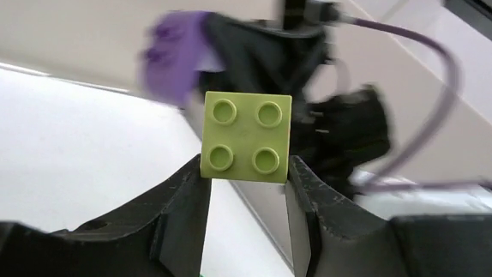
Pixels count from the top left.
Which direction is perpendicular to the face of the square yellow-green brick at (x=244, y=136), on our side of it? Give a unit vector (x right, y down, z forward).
(-0.14, 0.03, -0.99)

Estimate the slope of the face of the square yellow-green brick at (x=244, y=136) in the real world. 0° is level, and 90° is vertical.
78°.

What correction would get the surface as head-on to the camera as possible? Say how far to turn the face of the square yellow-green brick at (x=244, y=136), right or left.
Turn it right by 8°.

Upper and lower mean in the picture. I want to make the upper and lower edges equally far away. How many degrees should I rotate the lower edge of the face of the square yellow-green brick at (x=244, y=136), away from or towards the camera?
Turn it towards the camera by 1°.

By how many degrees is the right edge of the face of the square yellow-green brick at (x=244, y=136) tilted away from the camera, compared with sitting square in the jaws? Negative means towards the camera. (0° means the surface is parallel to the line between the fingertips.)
-6

